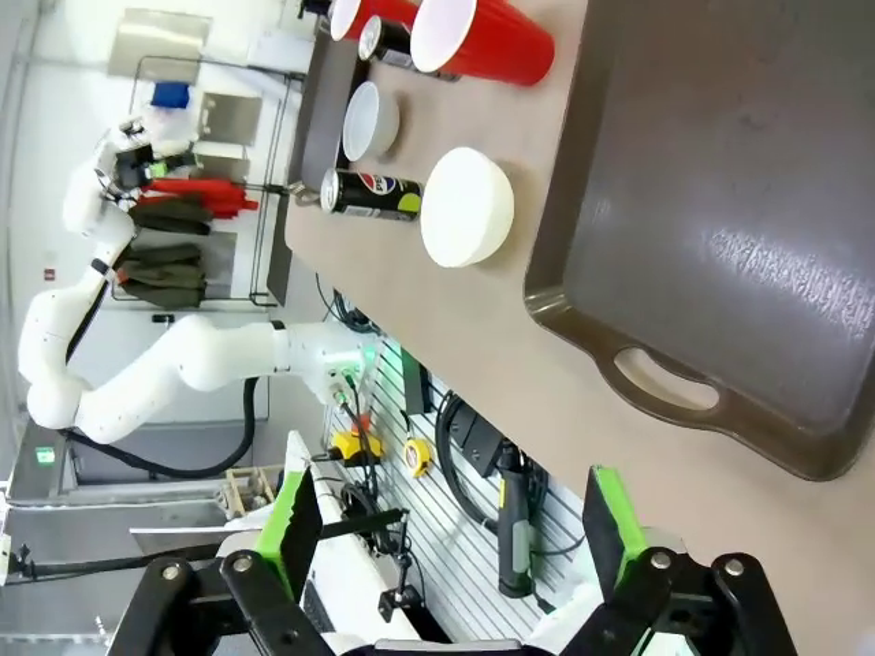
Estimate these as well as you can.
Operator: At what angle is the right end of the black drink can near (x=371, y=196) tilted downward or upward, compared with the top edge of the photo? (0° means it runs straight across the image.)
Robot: down by 7°
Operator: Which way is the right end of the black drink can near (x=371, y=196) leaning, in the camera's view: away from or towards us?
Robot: away
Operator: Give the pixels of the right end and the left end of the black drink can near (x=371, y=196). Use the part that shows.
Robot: (x=420, y=203) and (x=321, y=190)
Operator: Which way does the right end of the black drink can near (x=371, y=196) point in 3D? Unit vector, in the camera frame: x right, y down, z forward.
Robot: [0.86, 0.01, 0.52]
